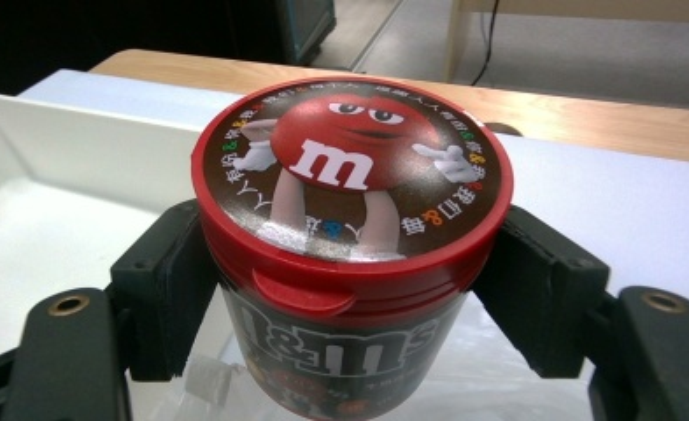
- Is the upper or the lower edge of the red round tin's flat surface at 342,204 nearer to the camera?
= Lower.
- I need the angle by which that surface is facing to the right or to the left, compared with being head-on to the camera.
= 4° right.
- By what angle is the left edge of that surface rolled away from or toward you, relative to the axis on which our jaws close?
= 0°.
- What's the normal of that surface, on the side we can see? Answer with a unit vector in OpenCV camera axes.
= x=0.05, y=-0.64, z=-0.76
